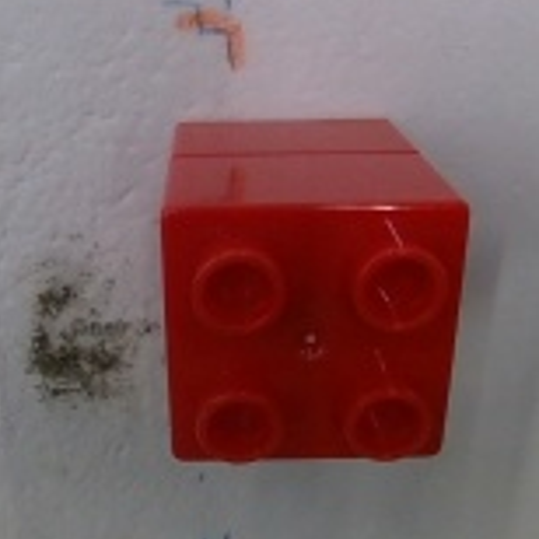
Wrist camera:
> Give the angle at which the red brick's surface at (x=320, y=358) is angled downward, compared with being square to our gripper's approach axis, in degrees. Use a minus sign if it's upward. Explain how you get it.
Normal (right, down, forward): x=0.08, y=0.34, z=-0.94
Fingers: x=-0.08, y=-0.33, z=0.94
Result: 0
